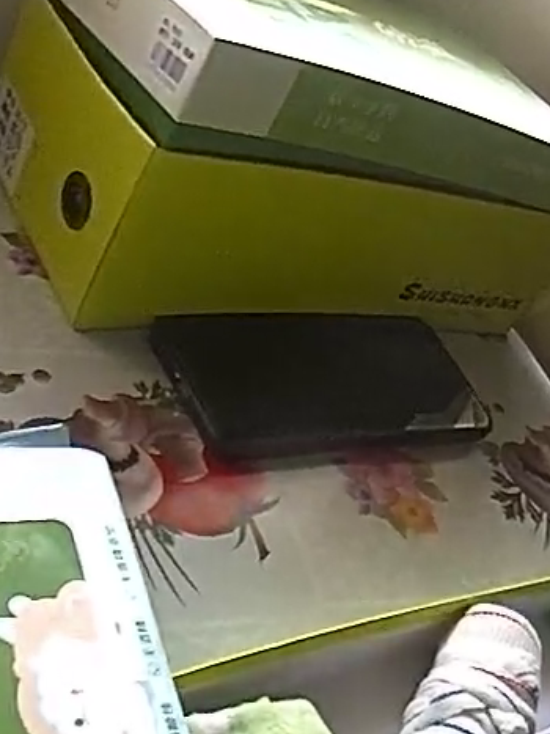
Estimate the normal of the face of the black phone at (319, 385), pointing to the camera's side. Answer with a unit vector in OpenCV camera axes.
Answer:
x=0.43, y=-0.66, z=-0.62
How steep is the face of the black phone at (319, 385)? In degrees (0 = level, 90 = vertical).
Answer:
1 degree.
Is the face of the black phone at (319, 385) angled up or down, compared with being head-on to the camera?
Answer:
Up.
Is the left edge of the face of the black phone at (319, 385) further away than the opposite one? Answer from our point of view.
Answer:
No.
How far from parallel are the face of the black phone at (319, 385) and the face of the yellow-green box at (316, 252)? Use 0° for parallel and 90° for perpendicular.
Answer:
90 degrees.
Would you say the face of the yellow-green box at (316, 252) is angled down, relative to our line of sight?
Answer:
Yes.
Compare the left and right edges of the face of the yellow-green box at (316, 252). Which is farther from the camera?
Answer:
Right.
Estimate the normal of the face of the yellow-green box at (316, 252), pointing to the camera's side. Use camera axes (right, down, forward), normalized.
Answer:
x=0.41, y=0.76, z=-0.51
